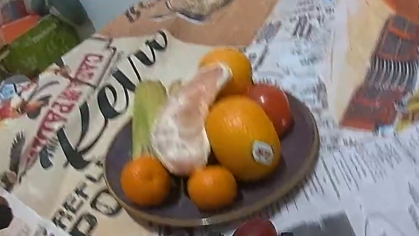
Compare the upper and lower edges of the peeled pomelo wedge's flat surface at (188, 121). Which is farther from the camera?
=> upper
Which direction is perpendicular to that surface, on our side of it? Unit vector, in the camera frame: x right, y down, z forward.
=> (-0.03, -0.57, -0.82)
